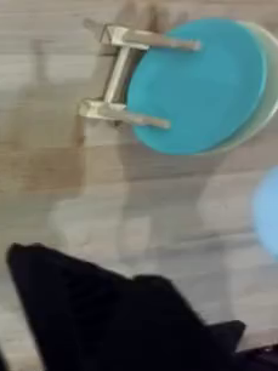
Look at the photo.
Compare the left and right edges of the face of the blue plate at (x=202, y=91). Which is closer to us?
Right
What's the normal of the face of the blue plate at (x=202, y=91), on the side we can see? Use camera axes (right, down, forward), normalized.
x=-0.54, y=-0.03, z=-0.84
